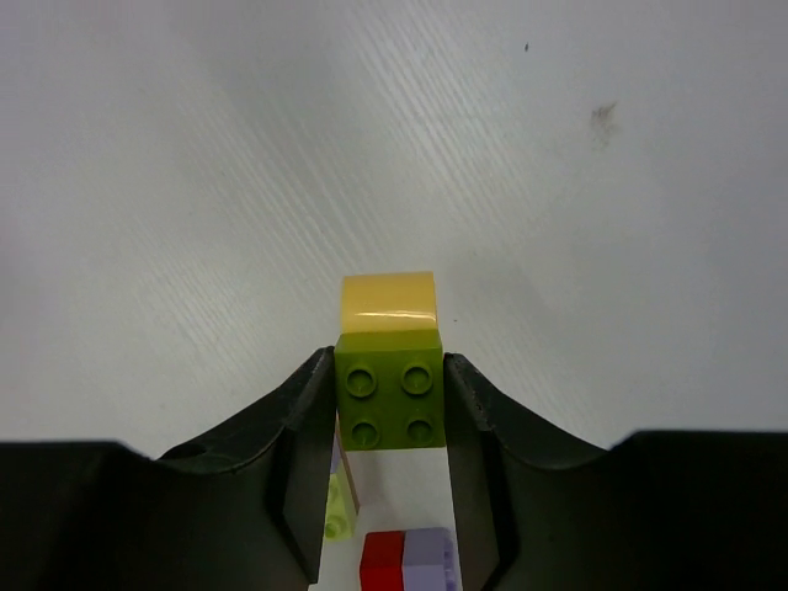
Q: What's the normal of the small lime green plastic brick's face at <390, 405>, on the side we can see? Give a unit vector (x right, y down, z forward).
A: x=-0.01, y=0.20, z=-0.98
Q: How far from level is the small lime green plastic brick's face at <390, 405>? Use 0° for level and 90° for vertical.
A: 8 deg
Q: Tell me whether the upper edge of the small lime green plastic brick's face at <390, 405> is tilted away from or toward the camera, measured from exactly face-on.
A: toward the camera
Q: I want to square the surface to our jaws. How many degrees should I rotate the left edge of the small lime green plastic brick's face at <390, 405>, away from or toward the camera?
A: 0 deg
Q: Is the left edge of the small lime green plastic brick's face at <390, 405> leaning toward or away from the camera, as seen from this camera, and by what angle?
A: 1 deg away from the camera
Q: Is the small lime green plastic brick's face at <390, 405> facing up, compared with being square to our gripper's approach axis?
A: yes
